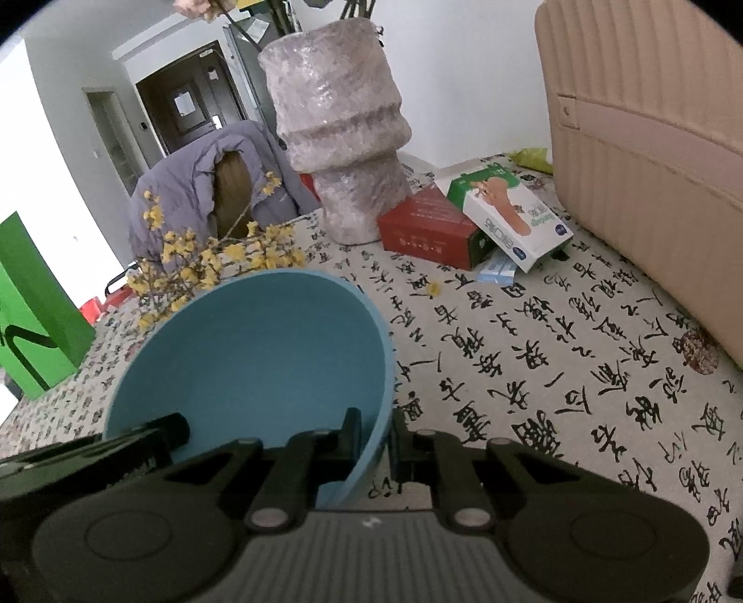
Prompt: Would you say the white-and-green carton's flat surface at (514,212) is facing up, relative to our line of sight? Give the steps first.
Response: Normal (right, down, forward): [0.11, -0.51, -0.85]
Result: Yes.

